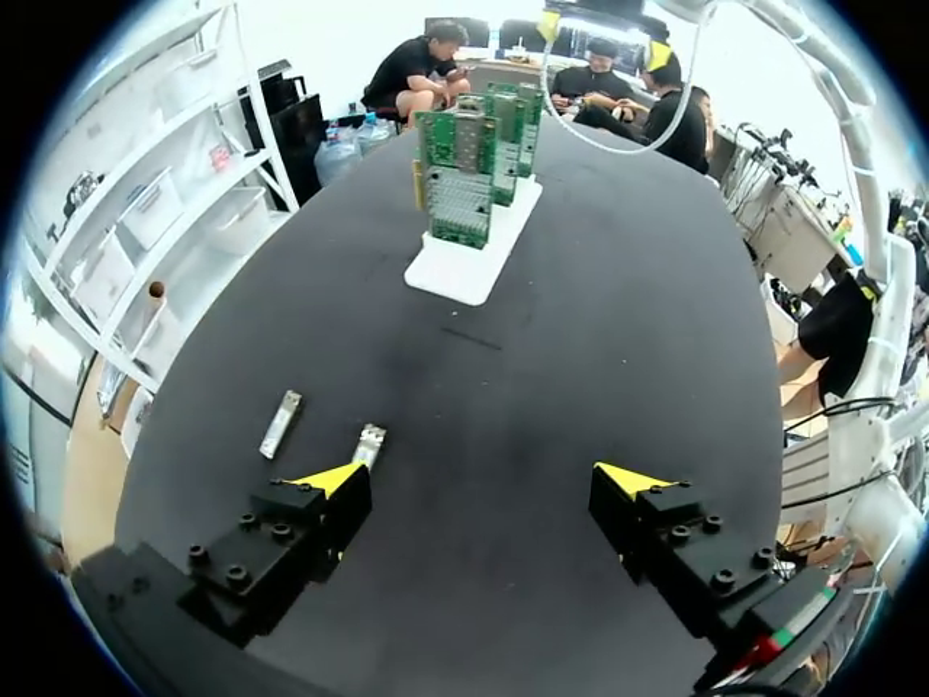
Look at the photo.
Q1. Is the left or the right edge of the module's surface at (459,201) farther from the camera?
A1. left

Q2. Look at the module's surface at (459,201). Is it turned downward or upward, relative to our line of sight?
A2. down

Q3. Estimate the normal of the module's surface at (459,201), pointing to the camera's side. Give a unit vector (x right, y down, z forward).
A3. (-0.36, 0.79, -0.50)

